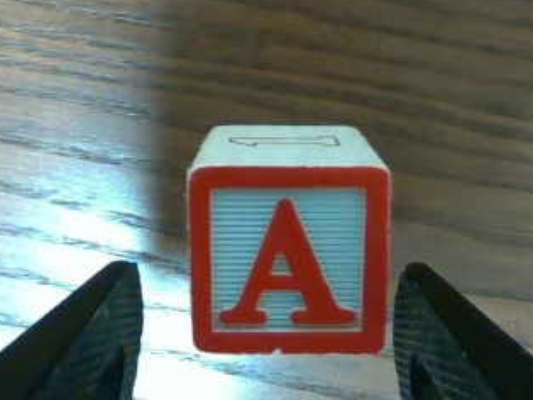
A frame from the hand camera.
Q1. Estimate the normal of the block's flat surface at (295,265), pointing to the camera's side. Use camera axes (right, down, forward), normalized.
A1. (0.01, 0.27, -0.96)

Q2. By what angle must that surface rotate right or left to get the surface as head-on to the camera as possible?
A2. Turn it 4 degrees left.

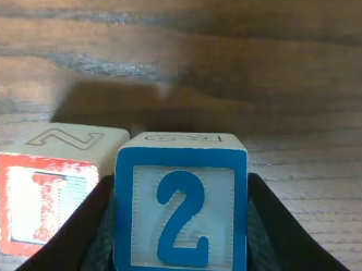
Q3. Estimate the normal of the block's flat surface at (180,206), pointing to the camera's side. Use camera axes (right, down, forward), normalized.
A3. (-0.06, 0.13, -0.99)

